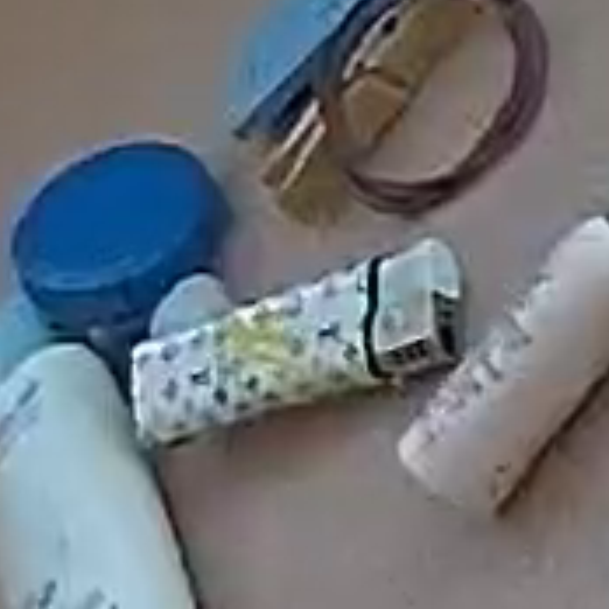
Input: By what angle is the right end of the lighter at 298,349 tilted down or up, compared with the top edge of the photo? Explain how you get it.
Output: Ends: right 471,298; left 126,401
Result: up by 17 degrees
